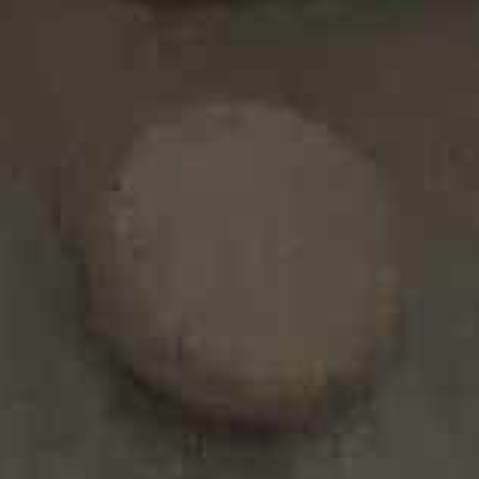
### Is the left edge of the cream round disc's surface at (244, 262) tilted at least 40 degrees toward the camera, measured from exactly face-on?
Nope

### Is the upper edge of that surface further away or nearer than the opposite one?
Further away

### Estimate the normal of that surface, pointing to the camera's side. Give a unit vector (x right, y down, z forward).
x=0.41, y=-0.45, z=-0.79

